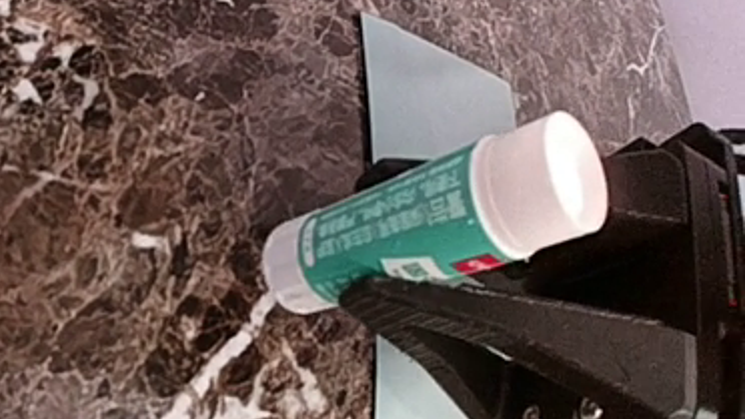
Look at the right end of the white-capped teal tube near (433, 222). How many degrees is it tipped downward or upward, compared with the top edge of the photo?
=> Up by 19°.
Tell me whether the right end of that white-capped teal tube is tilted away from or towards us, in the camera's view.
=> Towards.
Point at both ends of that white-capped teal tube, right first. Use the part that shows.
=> (601, 161) and (264, 278)
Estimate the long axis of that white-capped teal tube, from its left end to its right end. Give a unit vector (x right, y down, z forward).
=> [0.72, -0.27, -0.64]
